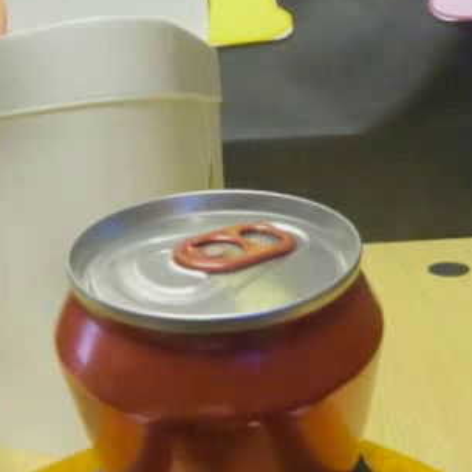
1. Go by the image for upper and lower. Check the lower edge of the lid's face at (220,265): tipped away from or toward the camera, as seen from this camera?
toward the camera
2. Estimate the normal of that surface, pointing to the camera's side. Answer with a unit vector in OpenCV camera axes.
[-0.05, -0.86, -0.51]
